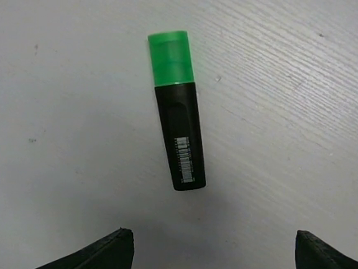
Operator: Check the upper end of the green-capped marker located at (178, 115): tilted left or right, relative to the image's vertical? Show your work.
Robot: Ends: upper (165, 32); lower (191, 189)
Result: Left.
